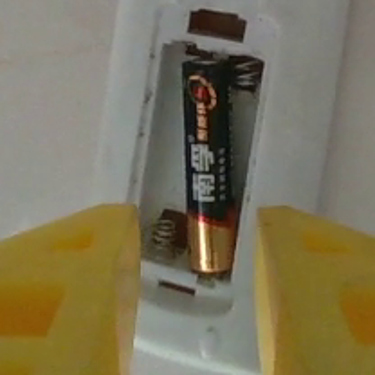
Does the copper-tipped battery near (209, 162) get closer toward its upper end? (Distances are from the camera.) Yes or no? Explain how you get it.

Ends: upper (205, 56); lower (214, 275)
Axis, lower to upper (right, down, forward): (-0.04, -0.97, -0.25)
Result: yes

